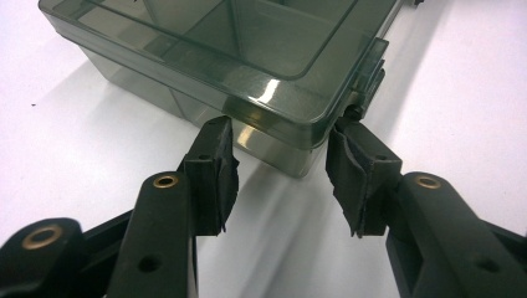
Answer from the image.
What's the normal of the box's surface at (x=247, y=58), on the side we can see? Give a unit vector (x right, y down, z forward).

[-0.06, -0.52, -0.85]

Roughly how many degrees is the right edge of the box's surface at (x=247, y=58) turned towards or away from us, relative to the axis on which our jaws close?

towards by 3 degrees

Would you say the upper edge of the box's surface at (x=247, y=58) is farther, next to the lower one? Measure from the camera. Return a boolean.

true

